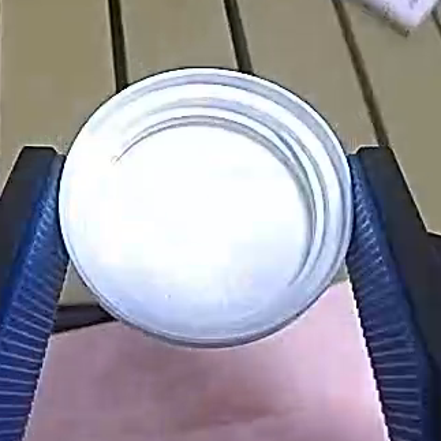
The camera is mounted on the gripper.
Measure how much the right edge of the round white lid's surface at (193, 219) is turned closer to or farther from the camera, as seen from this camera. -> farther from the camera by 11 degrees
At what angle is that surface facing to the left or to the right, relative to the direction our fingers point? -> to the right by 13 degrees
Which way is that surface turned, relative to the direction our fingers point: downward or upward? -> upward
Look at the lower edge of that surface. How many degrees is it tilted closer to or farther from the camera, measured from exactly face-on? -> closer to the camera by 6 degrees
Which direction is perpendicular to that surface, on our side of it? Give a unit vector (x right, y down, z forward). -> [0.22, -0.10, -0.97]
